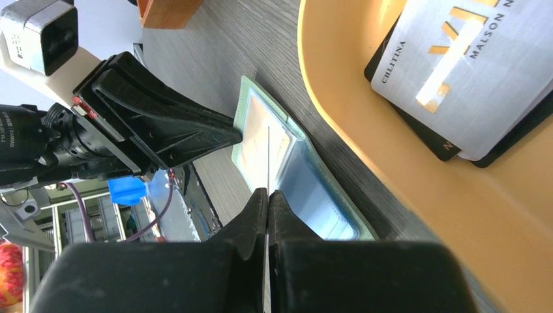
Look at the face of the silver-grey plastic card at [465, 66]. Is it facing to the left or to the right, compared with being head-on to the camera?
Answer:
To the left.
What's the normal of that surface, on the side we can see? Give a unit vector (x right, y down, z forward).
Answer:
[-0.83, 0.19, -0.53]
